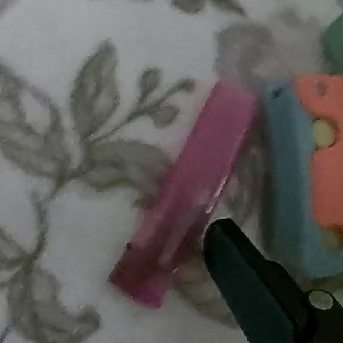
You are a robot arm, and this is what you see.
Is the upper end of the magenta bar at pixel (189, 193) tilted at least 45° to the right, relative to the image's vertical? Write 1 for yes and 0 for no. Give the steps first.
Ends: upper (241, 84); lower (127, 297)
Result: 0

